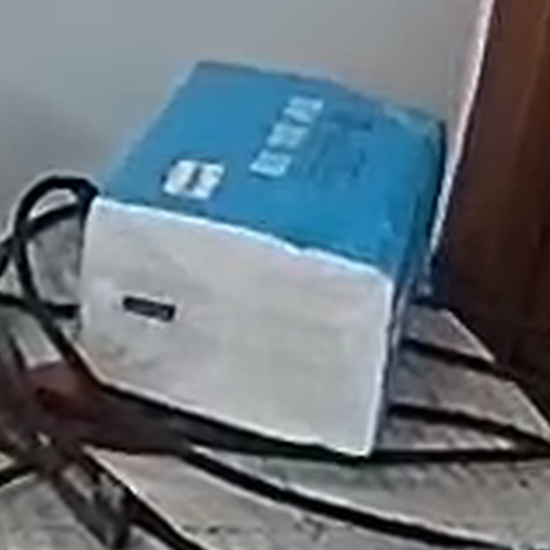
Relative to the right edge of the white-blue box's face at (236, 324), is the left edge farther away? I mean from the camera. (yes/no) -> yes
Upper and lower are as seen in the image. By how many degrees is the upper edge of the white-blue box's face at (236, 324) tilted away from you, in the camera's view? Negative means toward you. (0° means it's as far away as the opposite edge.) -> -20
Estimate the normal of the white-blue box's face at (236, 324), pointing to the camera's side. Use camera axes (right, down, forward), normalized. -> [-0.17, 0.31, -0.94]
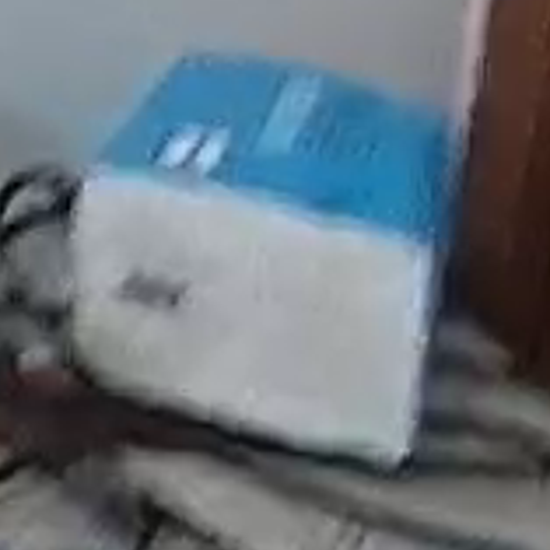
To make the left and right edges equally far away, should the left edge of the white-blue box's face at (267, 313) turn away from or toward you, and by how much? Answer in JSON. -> {"turn": "toward", "degrees": 7}
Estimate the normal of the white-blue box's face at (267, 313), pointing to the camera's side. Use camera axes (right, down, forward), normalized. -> [-0.11, 0.26, -0.96]
